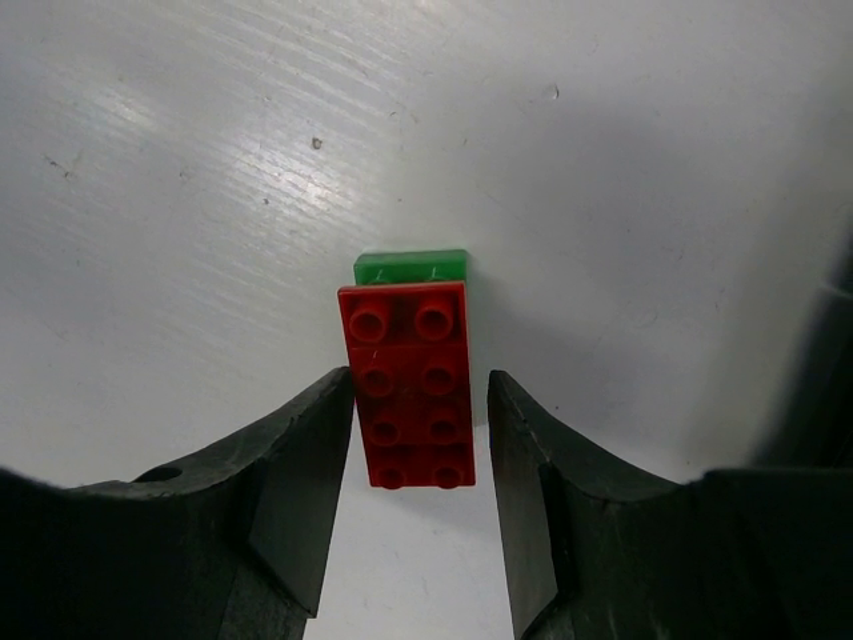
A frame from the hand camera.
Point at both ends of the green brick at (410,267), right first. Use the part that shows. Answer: (466,265) and (354,270)
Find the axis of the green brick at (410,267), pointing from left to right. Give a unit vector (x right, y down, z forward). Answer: [0.99, -0.03, -0.12]
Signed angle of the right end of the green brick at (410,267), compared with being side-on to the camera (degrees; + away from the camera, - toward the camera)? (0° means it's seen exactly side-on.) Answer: -8
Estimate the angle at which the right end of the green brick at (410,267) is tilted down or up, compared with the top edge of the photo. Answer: up by 2 degrees
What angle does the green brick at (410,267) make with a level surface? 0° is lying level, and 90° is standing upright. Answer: 1 degree
